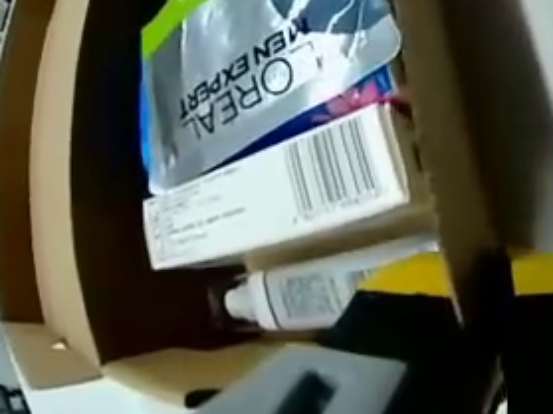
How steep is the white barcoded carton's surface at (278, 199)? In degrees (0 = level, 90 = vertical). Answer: 2°
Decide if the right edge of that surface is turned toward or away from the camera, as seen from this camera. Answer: toward
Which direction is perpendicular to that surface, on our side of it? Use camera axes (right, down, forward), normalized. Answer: [-0.63, 0.02, -0.78]
